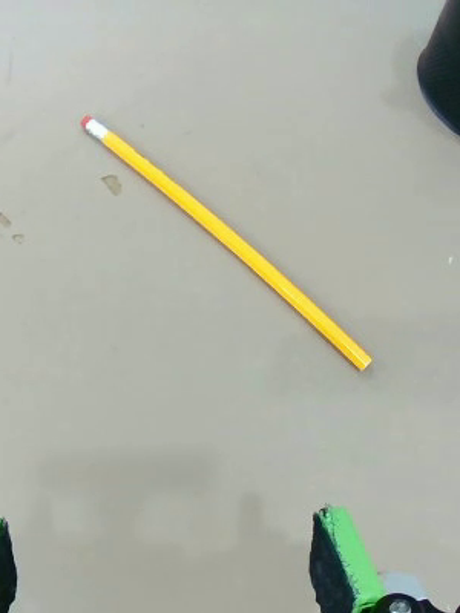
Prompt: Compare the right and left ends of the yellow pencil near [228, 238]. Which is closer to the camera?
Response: Right

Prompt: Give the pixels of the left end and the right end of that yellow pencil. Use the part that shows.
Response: [82, 119] and [367, 365]

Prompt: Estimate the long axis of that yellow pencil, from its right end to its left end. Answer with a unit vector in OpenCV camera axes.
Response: [-0.72, -0.67, 0.17]

